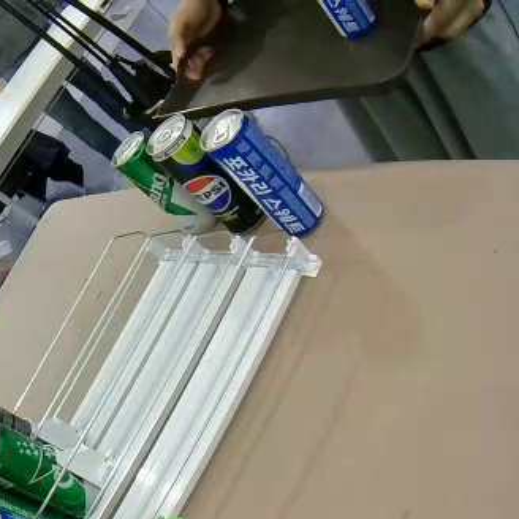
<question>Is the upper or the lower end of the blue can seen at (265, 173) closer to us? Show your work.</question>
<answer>Ends: upper (214, 118); lower (313, 230)
Axis, lower to upper (right, down, forward): (-0.58, -0.61, -0.54)
Result: the upper end</answer>
